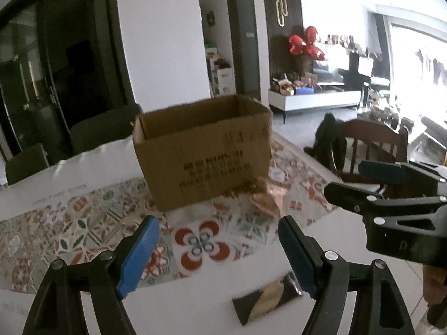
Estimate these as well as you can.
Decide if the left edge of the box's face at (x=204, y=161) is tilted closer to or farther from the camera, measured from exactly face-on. Closer.
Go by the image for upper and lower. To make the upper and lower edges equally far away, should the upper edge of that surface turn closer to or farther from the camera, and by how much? Turn it 33 degrees farther from the camera.
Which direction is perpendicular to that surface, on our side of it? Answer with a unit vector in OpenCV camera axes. (0.34, 0.55, -0.76)
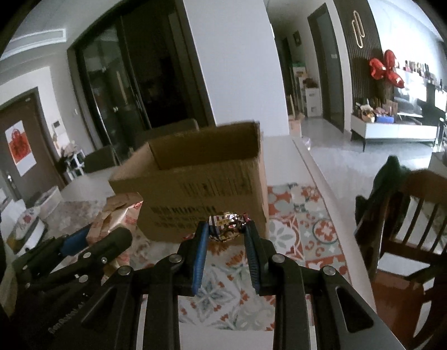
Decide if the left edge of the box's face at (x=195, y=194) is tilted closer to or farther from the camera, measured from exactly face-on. Farther.
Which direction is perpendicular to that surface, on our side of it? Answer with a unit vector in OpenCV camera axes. (-0.16, 0.57, -0.81)
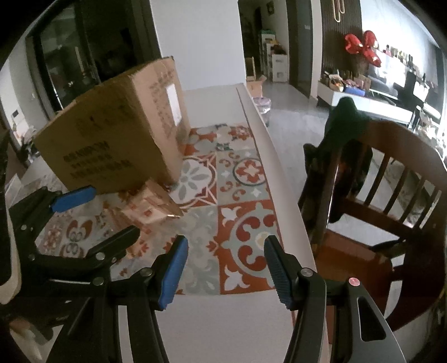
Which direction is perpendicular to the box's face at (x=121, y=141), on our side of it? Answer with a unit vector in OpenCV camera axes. (0.01, 0.75, -0.66)
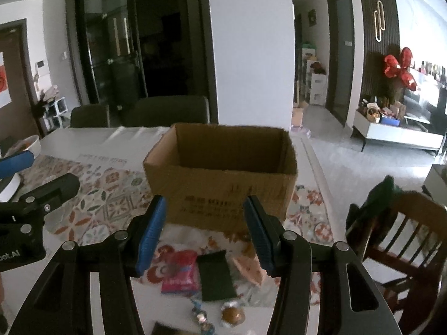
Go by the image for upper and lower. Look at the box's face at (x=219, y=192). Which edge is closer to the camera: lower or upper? Upper.
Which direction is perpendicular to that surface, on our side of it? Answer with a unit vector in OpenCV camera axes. (-0.18, 0.61, -0.77)
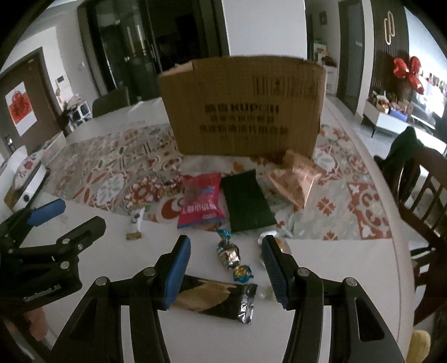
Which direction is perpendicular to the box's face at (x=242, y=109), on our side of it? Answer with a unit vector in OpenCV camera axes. (-0.23, 0.73, -0.64)
